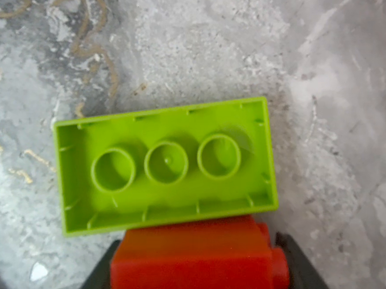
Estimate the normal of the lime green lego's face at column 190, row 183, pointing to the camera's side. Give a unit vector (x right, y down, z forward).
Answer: (-0.03, 0.13, -0.99)
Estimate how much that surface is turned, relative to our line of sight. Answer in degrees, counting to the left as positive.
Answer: 2
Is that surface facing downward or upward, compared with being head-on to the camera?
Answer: down
